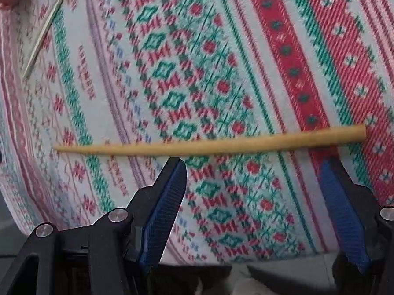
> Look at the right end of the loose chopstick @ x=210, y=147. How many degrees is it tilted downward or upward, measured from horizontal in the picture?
3° up
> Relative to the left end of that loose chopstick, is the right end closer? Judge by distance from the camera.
yes
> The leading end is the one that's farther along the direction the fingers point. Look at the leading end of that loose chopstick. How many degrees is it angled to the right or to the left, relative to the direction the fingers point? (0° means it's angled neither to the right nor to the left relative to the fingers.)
75° left
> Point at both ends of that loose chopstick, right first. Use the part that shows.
x=367, y=133 and x=54, y=149
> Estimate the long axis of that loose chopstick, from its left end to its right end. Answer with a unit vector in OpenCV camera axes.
x=0.86, y=-0.05, z=-0.50
